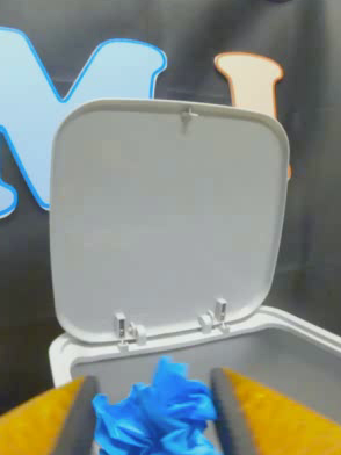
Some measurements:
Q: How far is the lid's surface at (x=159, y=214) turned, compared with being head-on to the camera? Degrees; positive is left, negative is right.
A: -23
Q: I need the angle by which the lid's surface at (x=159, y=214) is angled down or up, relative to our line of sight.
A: Down by 13°.
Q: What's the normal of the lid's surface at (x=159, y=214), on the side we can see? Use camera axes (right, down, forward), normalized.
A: x=0.41, y=0.24, z=-0.88
